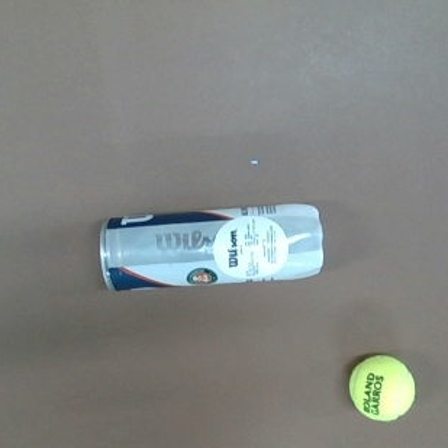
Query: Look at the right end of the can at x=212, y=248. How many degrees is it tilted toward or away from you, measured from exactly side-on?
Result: 2° toward.
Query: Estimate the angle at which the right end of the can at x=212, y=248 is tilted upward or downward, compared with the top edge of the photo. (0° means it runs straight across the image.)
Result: 4° up.
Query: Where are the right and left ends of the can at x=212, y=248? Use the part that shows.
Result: x=323, y=240 and x=100, y=257
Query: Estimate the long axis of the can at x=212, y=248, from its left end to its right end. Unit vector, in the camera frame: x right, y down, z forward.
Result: [1.00, -0.08, -0.02]
